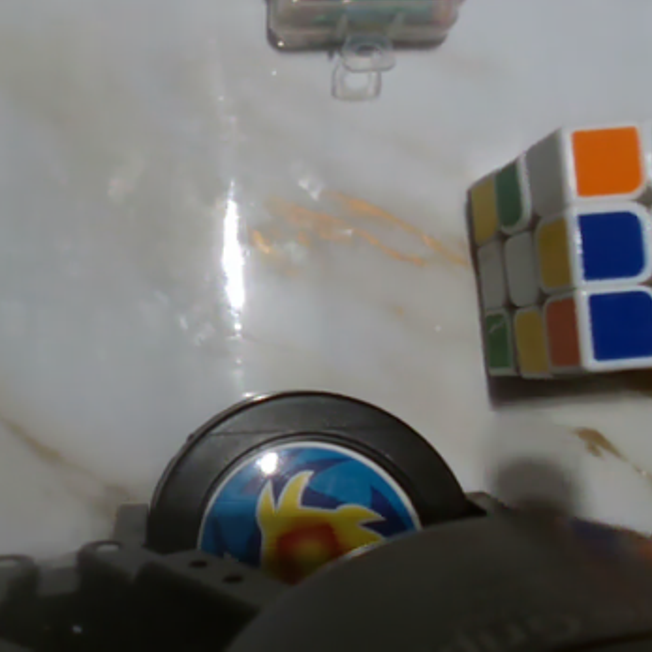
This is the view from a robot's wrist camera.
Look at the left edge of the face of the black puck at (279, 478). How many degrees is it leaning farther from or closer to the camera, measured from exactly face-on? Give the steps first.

Normal (right, down, forward): [0.10, -0.25, -0.96]
Result: closer to the camera by 3°

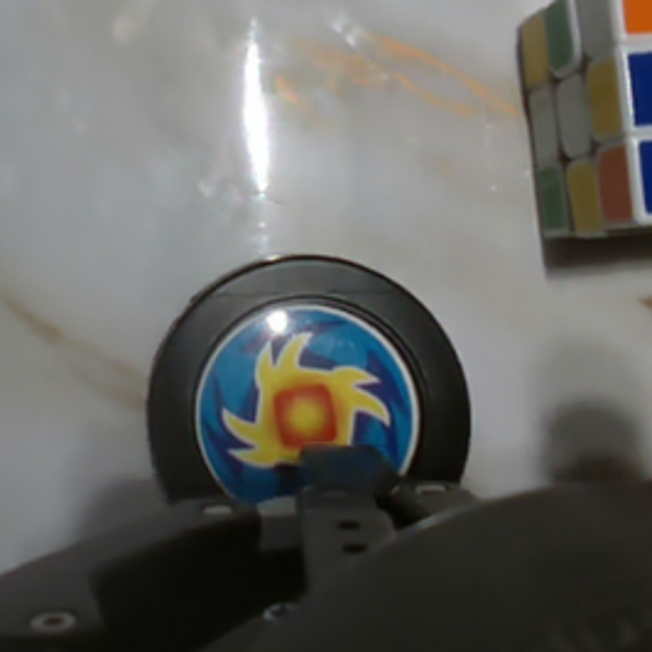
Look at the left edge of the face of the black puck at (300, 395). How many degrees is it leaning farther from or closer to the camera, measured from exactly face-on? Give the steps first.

Normal (right, down, forward): [0.14, 0.02, -0.99]
Result: closer to the camera by 7°

